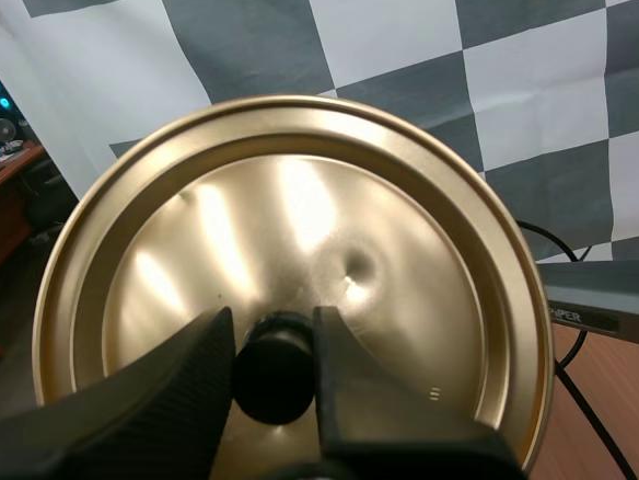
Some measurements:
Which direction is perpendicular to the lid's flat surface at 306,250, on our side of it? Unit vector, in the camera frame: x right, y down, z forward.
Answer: x=-0.04, y=0.00, z=-1.00
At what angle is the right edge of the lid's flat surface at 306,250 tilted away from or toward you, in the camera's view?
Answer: 4 degrees toward
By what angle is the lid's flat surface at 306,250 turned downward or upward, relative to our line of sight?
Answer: 1 degree down
